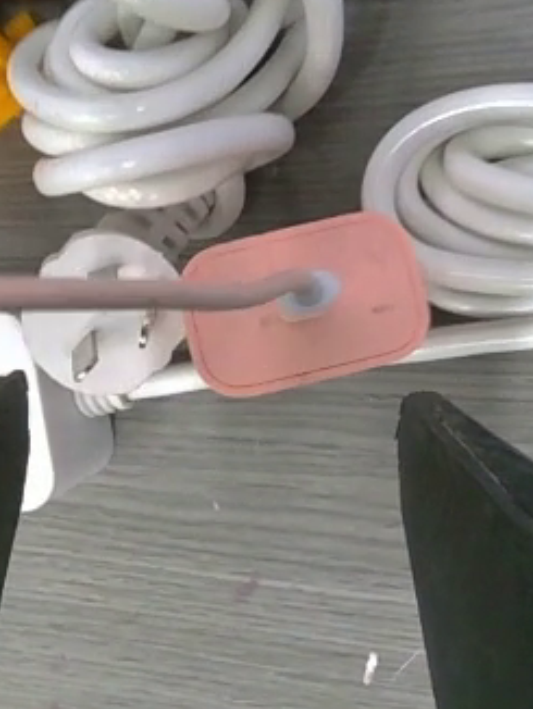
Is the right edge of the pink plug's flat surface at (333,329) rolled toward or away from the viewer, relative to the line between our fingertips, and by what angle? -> Away from the viewer by 4°
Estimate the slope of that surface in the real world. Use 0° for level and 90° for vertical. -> 26°
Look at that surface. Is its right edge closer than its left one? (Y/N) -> N
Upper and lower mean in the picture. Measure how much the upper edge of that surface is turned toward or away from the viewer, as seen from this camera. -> Away from the viewer by 4°
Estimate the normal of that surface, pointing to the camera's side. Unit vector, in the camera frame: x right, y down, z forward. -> (0.11, -0.04, -0.99)
